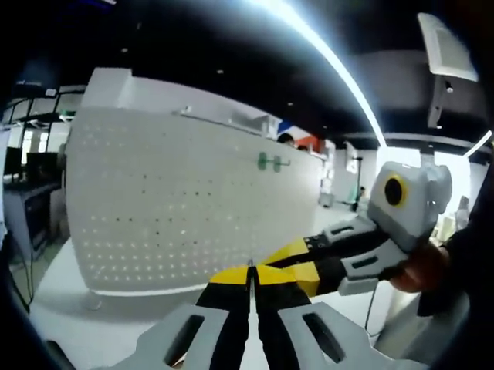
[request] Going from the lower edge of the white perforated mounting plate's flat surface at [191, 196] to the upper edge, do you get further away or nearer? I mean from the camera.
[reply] Nearer
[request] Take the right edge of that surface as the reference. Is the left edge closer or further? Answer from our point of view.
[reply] Closer
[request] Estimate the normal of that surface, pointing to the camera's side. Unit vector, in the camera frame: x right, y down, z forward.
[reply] [0.58, 0.11, -0.81]
